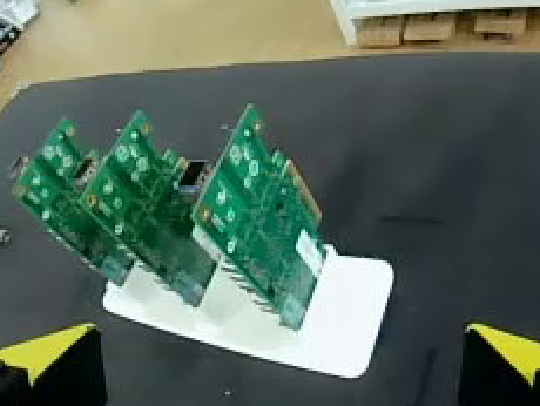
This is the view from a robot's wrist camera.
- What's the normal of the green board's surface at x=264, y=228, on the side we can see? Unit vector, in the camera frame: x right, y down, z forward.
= (0.84, 0.09, -0.54)
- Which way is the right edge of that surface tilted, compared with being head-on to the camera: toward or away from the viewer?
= Away
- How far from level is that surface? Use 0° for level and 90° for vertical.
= 89 deg
